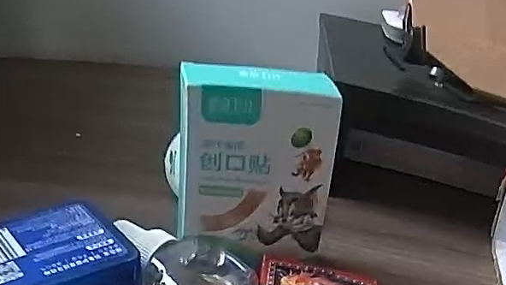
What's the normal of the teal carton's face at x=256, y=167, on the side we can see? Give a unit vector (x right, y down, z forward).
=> [0.14, 0.37, -0.92]
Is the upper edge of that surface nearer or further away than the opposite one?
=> nearer
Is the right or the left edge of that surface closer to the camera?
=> the left edge
